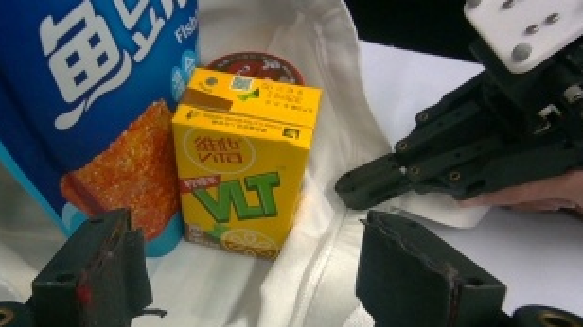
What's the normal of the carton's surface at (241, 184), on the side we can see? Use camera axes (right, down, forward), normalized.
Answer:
(-0.14, 0.71, -0.69)
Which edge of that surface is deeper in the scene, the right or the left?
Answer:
left
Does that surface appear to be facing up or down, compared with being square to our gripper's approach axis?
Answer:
down
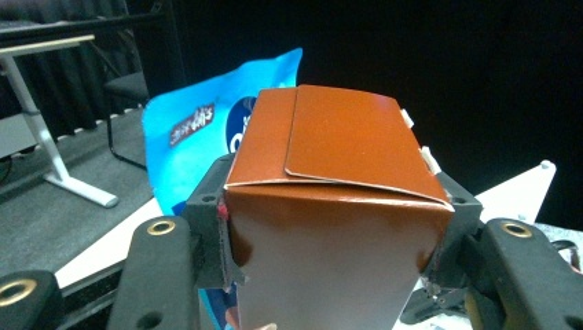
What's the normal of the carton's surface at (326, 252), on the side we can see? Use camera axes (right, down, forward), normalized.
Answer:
(-0.04, 0.53, -0.84)
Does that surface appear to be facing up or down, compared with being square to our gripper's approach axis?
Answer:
down
